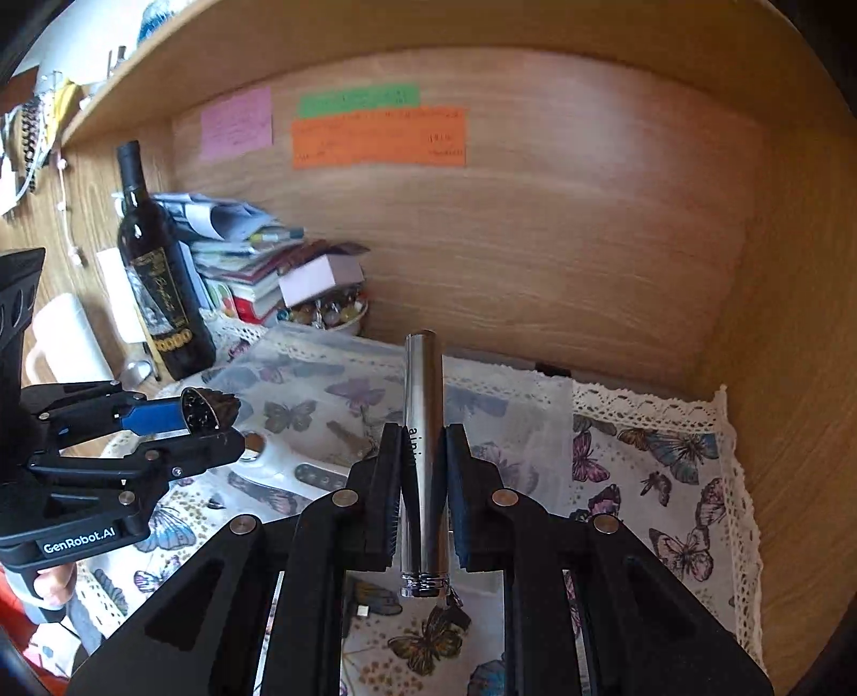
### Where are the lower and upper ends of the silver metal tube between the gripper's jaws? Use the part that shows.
425,596 and 423,331

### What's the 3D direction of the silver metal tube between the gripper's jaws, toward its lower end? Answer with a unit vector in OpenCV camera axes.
[0.02, 0.81, -0.59]

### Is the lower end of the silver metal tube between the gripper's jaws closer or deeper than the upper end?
closer

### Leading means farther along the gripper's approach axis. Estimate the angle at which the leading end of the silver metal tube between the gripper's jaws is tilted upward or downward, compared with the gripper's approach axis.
up by 41°

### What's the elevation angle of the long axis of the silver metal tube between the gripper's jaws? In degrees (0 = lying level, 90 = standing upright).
18°

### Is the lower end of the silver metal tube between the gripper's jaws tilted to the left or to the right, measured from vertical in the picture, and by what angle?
right by 1°

